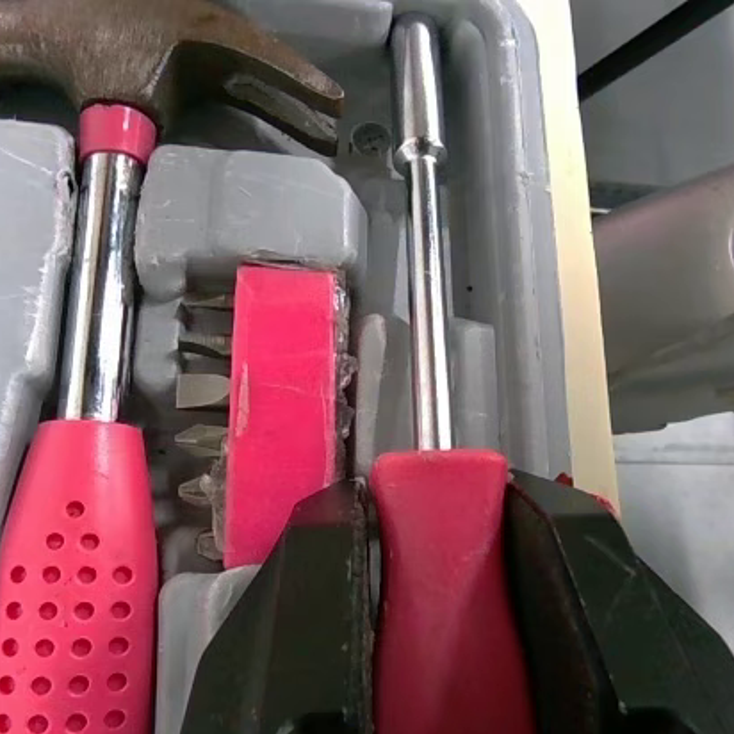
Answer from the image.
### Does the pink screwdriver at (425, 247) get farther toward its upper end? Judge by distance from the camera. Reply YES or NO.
YES

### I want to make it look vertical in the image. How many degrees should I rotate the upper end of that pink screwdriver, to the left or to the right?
turn it 3° right

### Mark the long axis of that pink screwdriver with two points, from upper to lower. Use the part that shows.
(412, 17) and (436, 449)

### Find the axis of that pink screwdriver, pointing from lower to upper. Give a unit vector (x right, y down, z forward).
[-0.02, -0.91, 0.41]

